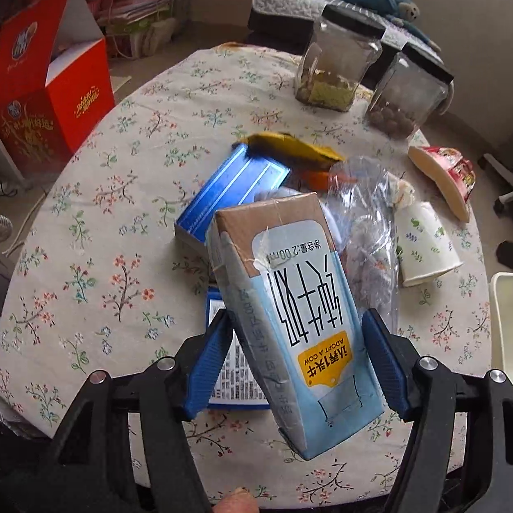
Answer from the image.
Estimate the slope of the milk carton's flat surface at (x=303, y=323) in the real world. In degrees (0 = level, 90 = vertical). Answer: 15 degrees
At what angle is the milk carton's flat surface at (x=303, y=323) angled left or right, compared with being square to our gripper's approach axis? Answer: 28 degrees right
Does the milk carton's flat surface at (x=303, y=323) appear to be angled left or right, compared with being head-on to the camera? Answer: right
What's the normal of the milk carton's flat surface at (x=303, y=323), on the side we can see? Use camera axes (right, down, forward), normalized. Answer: x=0.29, y=-0.16, z=-0.94
